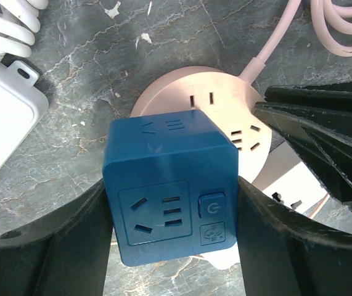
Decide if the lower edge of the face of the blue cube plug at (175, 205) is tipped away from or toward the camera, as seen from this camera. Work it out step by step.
Normal (right, down, forward): (0.15, 0.37, -0.92)
Result: Away

